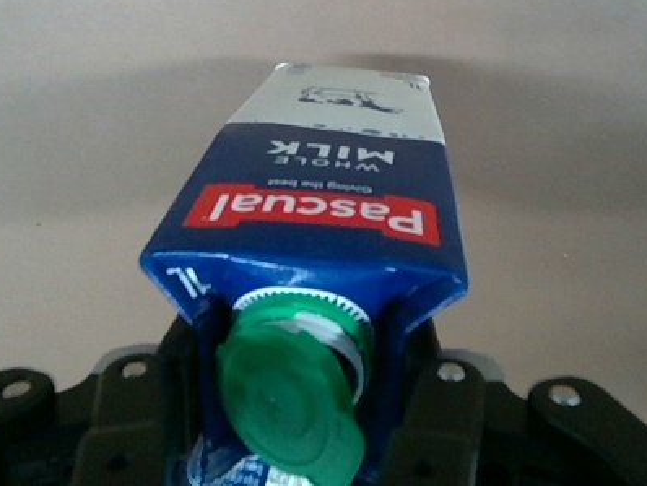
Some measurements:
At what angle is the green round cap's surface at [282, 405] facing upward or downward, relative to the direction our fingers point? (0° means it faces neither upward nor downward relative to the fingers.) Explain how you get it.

Normal (right, down, forward): [-0.33, 0.34, -0.88]
Fingers: [0.04, -0.30, 0.95]
Result: 3° down

